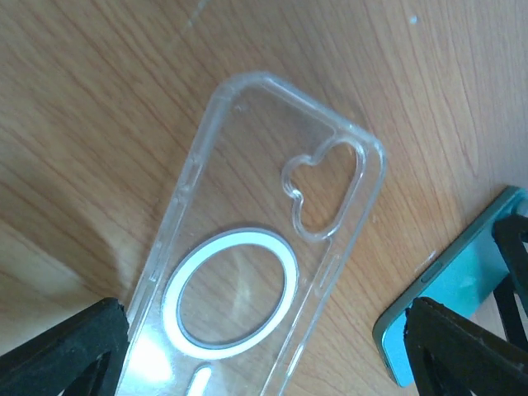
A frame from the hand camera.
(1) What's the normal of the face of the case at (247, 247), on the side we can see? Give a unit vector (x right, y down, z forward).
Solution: x=0.50, y=0.29, z=-0.82
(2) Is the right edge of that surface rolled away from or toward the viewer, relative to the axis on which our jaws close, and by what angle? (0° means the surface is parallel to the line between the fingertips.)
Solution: away by 30 deg
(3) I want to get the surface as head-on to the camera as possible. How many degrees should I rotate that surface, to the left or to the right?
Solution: turn it left by 30 deg
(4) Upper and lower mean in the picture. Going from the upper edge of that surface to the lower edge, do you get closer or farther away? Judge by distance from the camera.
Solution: farther away
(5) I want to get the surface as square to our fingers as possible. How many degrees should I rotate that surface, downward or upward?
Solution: turn it down by 5 deg
